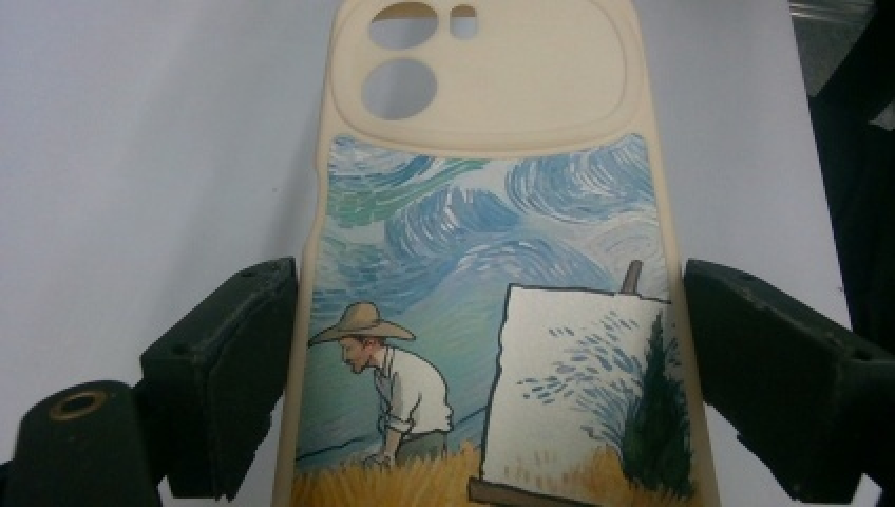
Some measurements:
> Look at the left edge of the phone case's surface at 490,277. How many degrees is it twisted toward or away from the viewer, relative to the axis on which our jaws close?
0°
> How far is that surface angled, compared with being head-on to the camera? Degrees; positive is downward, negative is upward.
-16
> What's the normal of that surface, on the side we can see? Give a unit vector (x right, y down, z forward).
(0.00, -0.33, -0.94)
